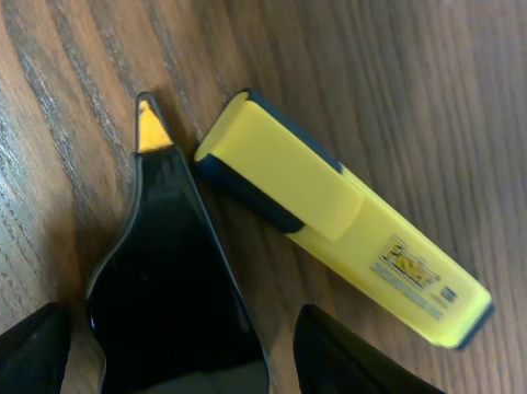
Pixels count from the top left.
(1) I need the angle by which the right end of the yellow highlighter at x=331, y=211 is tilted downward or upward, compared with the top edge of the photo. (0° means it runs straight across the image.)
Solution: Down by 38 deg
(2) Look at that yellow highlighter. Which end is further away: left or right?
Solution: Right
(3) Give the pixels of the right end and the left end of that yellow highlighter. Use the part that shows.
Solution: x=483, y=331 and x=215, y=120
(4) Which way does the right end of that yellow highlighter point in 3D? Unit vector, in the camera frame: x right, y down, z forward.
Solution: x=0.69, y=0.52, z=0.50
